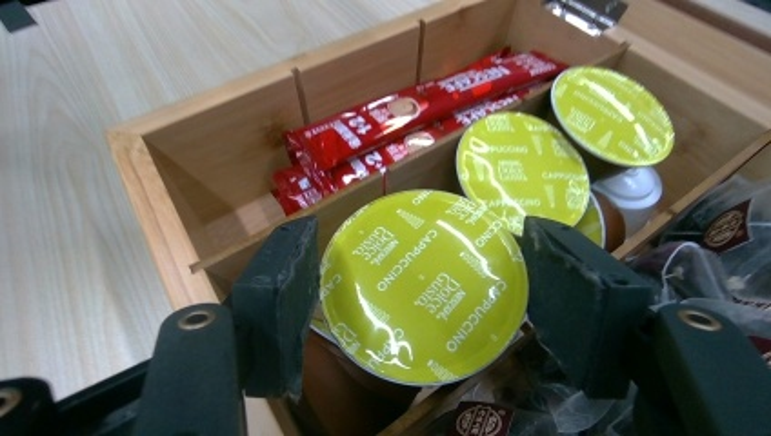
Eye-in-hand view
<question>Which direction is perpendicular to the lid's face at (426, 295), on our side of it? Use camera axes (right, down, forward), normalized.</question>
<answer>x=-0.08, y=-0.39, z=-0.92</answer>
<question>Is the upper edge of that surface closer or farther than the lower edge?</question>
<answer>farther</answer>
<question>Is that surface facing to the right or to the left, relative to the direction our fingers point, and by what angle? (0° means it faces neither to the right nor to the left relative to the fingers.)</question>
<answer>7 degrees to the left</answer>
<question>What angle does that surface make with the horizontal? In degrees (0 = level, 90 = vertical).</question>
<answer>11 degrees</answer>
